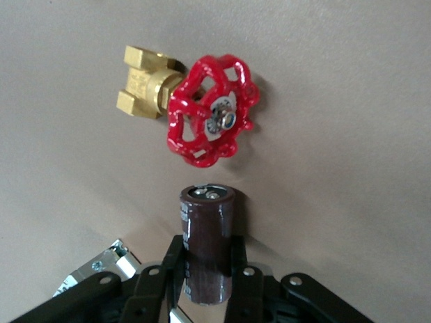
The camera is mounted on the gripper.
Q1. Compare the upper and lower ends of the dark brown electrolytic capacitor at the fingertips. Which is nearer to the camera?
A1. The upper end

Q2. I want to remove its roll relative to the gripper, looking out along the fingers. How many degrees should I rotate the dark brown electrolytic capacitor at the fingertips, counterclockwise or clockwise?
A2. Turn it counterclockwise by 2 degrees

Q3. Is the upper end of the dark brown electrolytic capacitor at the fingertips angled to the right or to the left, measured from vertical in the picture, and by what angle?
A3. To the right by 1 degree

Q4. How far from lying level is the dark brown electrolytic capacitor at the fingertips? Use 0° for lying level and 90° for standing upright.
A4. 2 degrees

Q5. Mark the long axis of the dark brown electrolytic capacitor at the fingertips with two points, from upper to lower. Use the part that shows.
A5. column 207, row 184 and column 206, row 304

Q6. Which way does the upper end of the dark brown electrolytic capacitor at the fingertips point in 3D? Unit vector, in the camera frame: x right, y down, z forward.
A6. x=0.02, y=-0.97, z=-0.22

